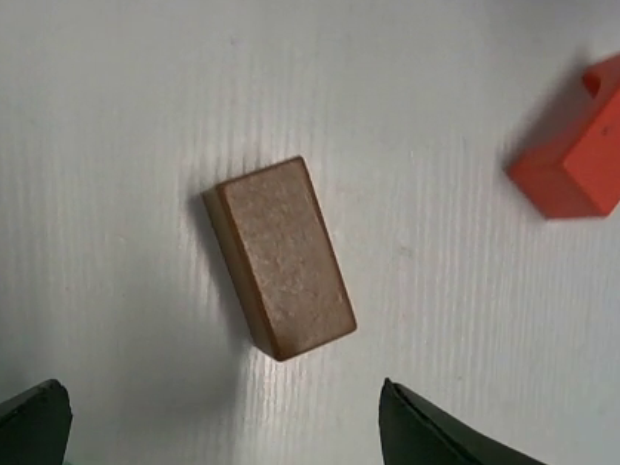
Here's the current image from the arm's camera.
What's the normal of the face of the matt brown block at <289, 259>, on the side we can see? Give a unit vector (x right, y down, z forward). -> [0.32, -0.03, -0.95]
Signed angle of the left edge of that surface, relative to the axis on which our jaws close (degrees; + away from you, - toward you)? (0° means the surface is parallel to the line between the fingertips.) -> -13
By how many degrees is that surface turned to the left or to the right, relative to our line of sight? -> 17 degrees right.
